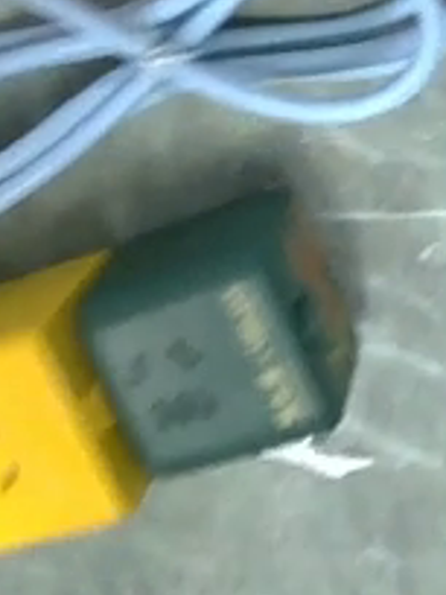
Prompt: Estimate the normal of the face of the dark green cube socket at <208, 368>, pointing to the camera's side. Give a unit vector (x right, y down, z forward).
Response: (-0.21, 0.38, -0.90)

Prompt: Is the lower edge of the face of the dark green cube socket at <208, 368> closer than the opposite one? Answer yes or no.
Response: no

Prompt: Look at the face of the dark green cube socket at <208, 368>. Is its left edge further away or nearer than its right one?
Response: further away

